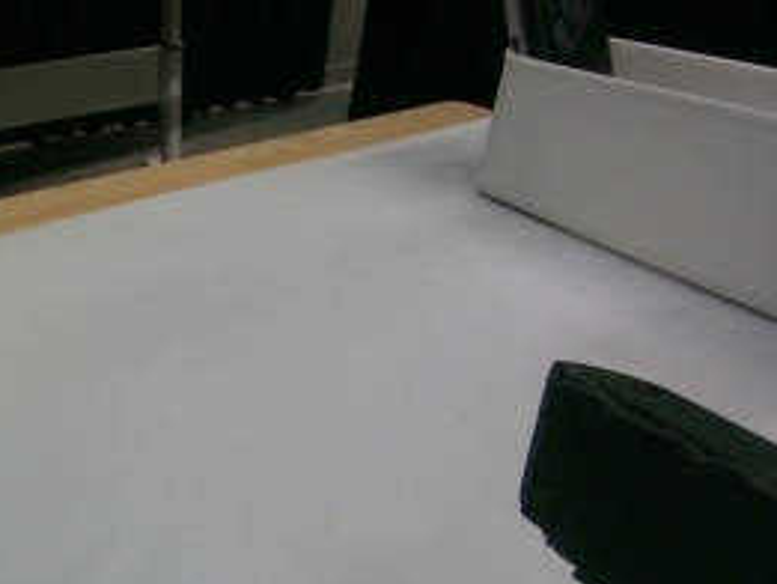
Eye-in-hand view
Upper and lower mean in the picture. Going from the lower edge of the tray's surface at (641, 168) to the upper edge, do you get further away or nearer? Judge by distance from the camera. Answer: nearer
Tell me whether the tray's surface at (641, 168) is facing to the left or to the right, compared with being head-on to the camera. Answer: left
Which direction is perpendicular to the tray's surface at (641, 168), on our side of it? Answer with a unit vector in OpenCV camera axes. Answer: (-0.69, 0.29, -0.66)
